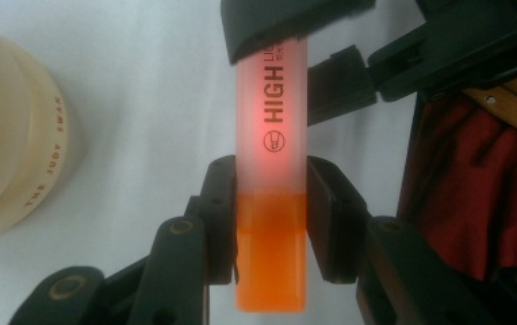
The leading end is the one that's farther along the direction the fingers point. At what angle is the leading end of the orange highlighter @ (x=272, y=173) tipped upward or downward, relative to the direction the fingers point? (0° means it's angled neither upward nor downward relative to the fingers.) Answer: 71 degrees upward
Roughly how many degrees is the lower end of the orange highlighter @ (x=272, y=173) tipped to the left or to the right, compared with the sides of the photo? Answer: 1 degree to the left
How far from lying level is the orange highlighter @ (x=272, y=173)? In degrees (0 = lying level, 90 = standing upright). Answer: 4 degrees
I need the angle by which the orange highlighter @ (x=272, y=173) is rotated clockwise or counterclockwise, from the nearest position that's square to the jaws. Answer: 0 degrees
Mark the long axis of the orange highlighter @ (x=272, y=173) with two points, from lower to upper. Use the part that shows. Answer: (x=270, y=313) and (x=273, y=38)
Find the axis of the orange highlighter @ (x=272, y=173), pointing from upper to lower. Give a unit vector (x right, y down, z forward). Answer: (-0.01, 1.00, -0.01)
